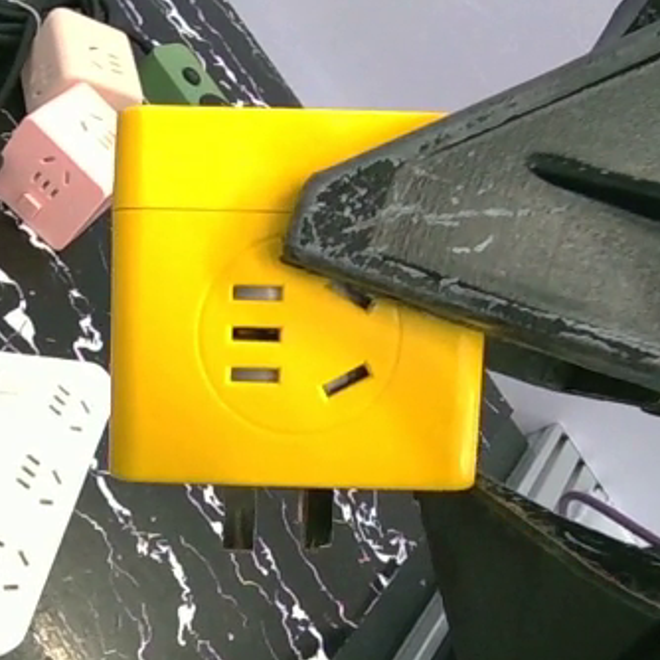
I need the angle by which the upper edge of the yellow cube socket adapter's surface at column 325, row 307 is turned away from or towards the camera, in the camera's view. Away from the camera by 2 degrees
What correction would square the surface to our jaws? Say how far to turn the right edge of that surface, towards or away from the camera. Turn it away from the camera by 3 degrees
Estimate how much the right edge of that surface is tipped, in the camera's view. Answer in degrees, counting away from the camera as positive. 6
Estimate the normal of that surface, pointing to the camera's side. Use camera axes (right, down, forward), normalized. x=0.11, y=0.00, z=-0.99
